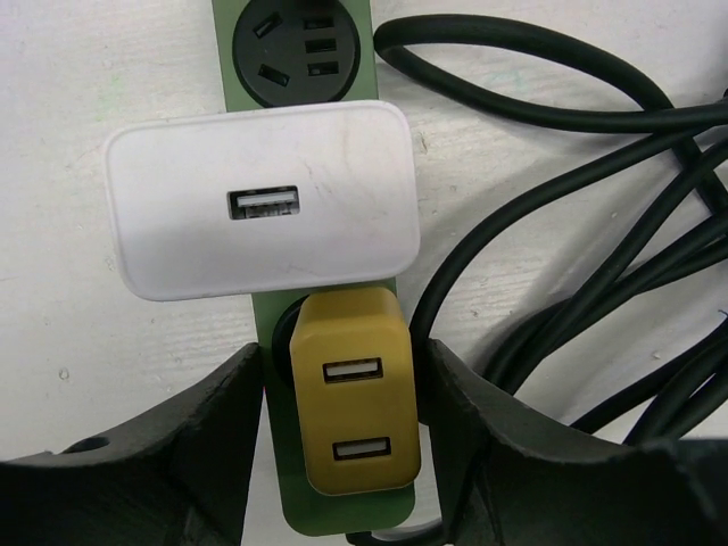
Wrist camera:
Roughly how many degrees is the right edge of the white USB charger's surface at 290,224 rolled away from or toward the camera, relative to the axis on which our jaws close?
1° away from the camera
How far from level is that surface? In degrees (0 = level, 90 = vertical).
2°
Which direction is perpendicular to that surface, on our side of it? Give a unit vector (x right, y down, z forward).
x=0.02, y=0.17, z=-0.99
